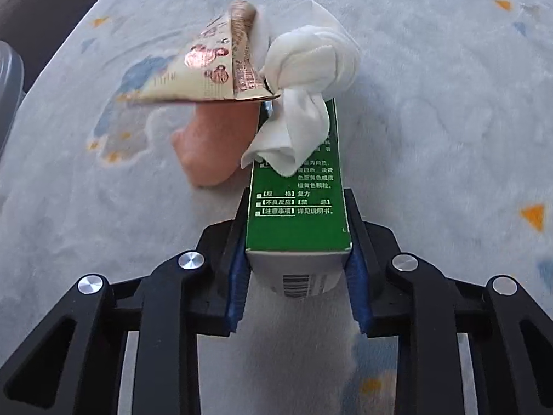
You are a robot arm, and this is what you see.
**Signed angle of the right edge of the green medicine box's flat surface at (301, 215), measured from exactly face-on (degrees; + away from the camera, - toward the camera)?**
0

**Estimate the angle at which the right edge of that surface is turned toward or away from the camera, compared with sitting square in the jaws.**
1° toward.

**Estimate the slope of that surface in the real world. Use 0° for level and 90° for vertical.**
8°.

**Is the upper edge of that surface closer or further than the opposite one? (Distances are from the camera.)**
Further.

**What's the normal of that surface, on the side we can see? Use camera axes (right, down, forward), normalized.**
(-0.06, -0.46, -0.89)

